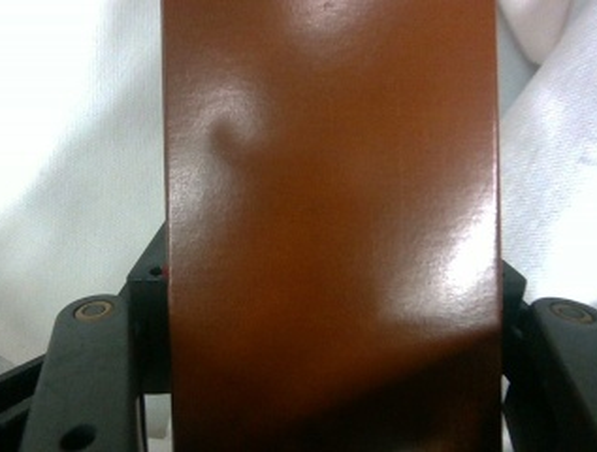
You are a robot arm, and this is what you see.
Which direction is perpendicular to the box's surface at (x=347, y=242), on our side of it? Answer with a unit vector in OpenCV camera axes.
x=0.06, y=0.01, z=-1.00
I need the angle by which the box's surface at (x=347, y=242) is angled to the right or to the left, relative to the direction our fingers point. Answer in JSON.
{"direction": "left", "degrees": 1}
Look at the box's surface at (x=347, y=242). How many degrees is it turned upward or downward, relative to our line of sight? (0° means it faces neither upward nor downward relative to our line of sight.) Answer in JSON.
{"direction": "down", "degrees": 3}
